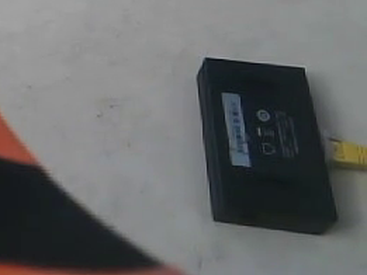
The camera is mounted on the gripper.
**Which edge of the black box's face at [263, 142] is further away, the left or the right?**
Right.

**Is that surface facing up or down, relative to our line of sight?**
Up.

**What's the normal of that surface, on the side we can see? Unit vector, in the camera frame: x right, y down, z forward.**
x=0.22, y=-0.40, z=-0.89

